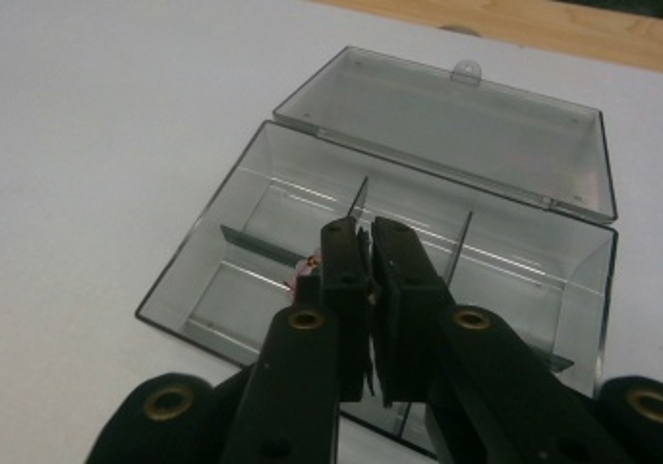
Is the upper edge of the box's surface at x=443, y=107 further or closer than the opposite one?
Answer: Further.
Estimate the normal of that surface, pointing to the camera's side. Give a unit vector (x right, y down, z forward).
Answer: [-0.01, -0.49, -0.87]
